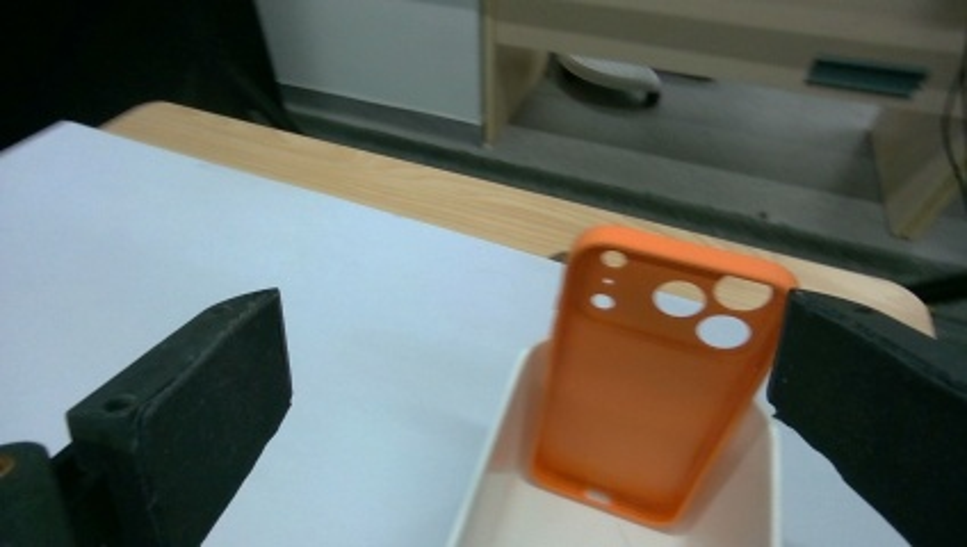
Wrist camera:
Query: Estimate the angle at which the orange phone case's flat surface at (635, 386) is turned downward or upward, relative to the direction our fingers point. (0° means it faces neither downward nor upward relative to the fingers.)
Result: 19° down
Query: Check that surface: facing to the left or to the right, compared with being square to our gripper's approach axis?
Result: Left
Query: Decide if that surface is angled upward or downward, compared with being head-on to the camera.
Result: Down
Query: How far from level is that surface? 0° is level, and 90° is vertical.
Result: 81°
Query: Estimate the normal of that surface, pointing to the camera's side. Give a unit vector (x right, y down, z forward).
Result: [-0.29, 0.58, -0.76]
